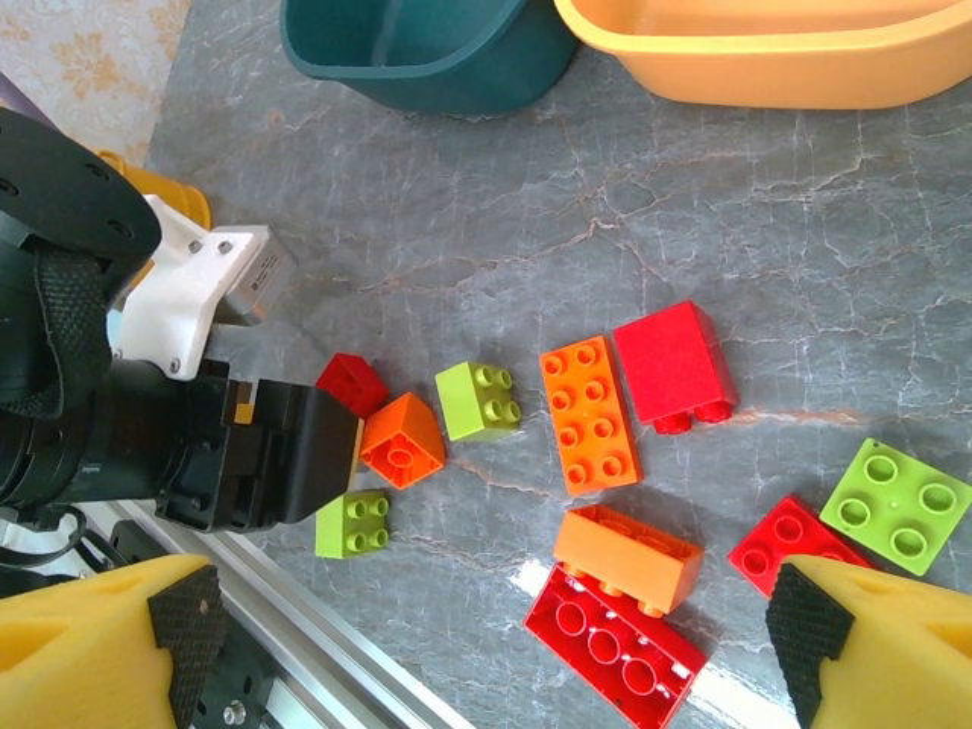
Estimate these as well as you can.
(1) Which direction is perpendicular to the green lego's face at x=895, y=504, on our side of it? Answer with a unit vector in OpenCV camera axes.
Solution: (-0.55, -0.13, -0.82)
